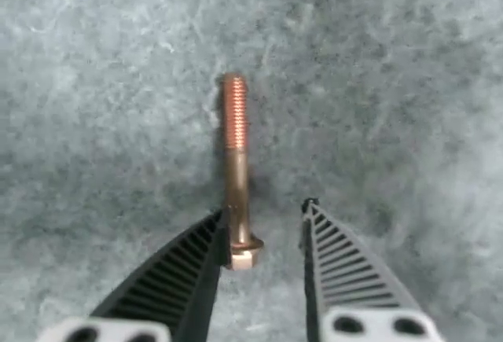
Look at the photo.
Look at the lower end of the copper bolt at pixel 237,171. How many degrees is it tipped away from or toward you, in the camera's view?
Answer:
2 deg away from me
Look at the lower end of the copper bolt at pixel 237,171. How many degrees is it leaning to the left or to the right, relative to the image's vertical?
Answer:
2 deg to the right
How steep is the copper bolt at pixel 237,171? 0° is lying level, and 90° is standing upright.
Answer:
4 deg
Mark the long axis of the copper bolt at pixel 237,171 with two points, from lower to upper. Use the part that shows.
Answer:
241,269 and 233,74
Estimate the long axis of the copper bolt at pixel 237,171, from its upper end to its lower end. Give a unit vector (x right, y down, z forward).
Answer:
(0.04, 1.00, 0.04)
